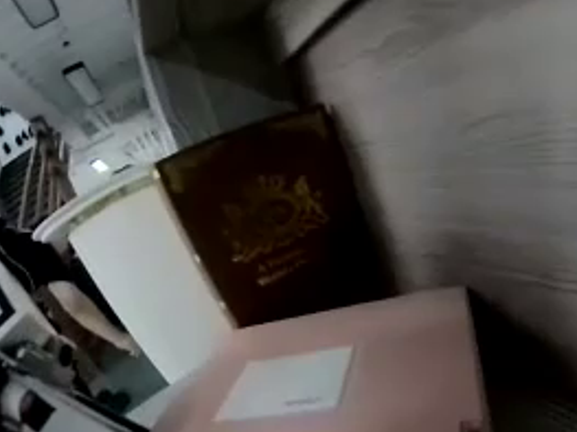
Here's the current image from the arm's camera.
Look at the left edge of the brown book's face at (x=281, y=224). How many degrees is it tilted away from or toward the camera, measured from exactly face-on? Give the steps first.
Normal (right, down, forward): (0.24, 0.03, -0.97)
Result: 13° toward the camera
